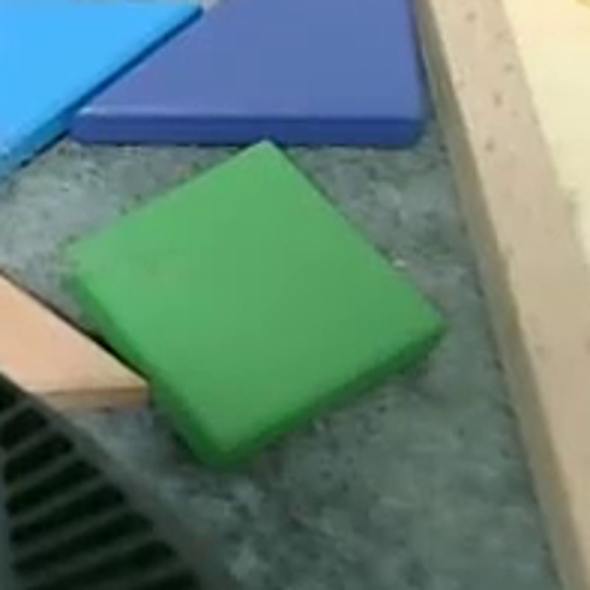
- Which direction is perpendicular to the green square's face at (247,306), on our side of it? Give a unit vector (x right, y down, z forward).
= (0.23, -0.35, -0.91)
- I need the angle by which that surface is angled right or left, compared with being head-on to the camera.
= right by 13 degrees
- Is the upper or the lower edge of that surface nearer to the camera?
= lower
